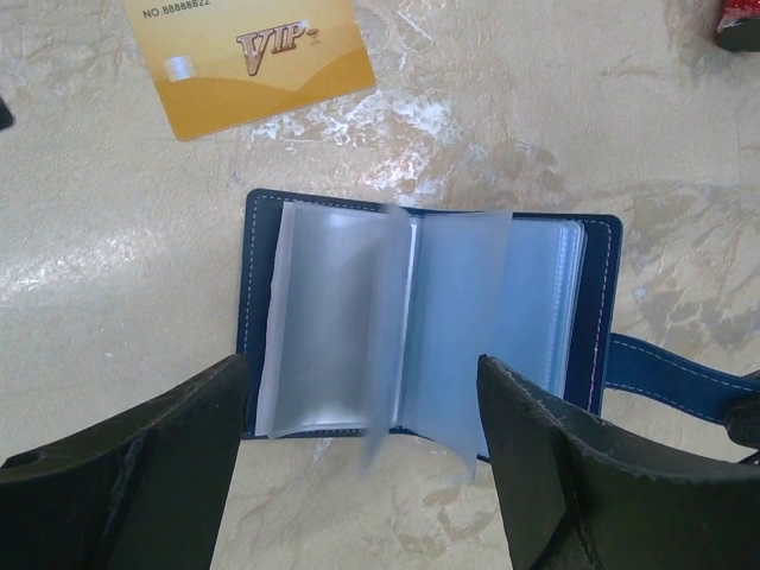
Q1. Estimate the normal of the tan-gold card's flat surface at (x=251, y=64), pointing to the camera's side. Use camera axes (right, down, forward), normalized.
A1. (0.24, 0.08, -0.97)

